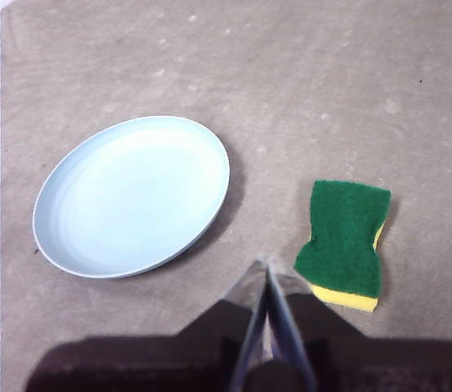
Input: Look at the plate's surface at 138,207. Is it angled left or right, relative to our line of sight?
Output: Left.
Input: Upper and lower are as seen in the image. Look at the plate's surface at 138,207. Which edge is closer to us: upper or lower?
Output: Lower.
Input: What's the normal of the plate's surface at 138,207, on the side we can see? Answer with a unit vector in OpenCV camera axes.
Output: (-0.23, -0.58, -0.78)
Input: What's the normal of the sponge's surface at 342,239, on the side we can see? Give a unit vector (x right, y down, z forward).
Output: (-0.27, -0.53, -0.80)
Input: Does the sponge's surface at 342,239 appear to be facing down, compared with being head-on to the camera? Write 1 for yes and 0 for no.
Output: 0
